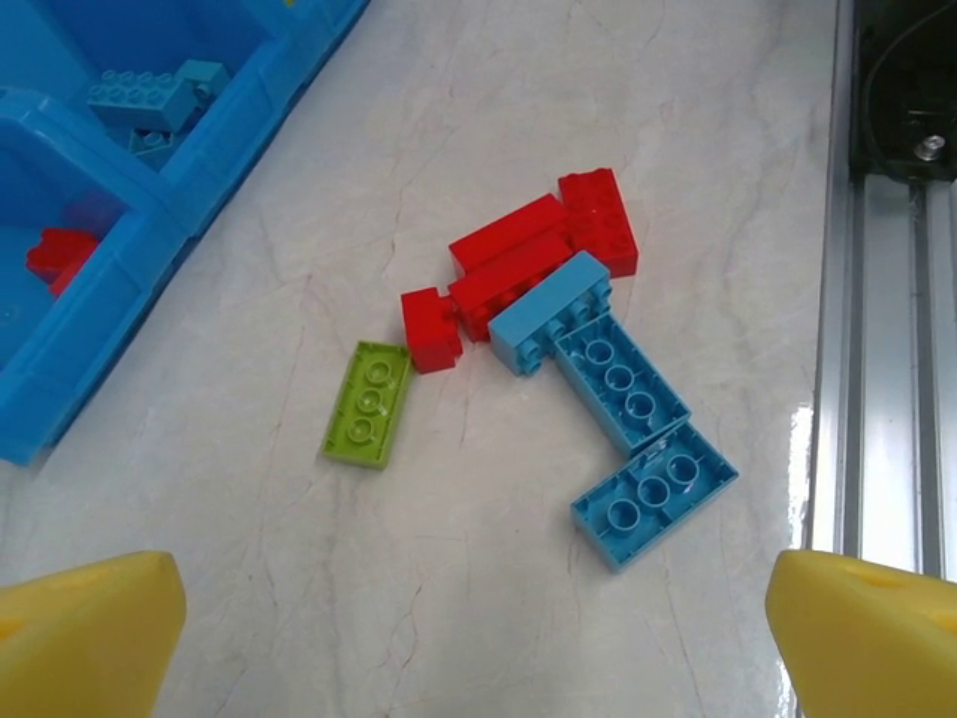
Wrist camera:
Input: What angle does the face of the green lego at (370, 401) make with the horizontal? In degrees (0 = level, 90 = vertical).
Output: 2°
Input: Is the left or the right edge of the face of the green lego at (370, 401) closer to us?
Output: right
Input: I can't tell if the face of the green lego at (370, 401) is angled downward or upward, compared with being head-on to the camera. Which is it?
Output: up
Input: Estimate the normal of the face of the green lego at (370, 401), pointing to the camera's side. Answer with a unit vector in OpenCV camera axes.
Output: (-0.10, -0.46, -0.88)
